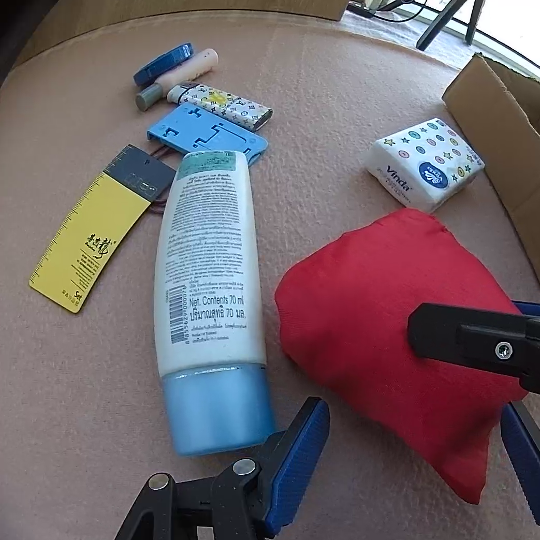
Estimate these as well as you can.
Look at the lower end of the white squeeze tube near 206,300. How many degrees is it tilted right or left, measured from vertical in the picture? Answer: 2° right
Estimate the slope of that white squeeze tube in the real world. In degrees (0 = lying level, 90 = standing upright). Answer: 2°
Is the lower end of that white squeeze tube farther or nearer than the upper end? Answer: Nearer
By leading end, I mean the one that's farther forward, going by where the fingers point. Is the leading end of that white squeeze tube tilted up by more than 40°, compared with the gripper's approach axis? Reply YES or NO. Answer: YES
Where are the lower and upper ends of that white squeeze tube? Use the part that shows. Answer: 227,450 and 216,150
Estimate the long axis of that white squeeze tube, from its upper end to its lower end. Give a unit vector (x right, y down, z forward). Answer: (0.09, 0.88, -0.46)
